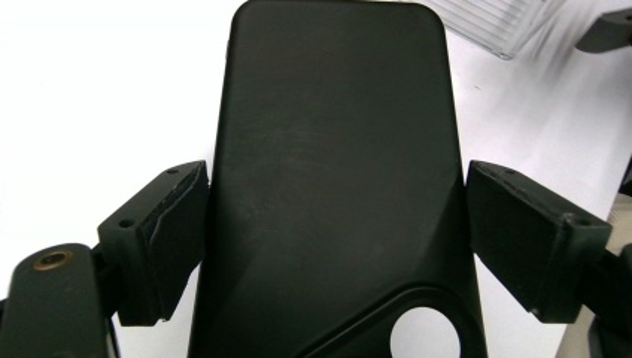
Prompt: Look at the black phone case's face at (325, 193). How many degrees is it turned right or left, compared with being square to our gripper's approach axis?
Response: 0°.

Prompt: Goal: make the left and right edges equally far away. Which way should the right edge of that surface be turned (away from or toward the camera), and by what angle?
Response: Turn it toward the camera by 1°.

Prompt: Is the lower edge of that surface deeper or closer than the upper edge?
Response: Closer.

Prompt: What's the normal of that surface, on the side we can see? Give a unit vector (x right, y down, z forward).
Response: x=-0.01, y=-0.32, z=-0.95

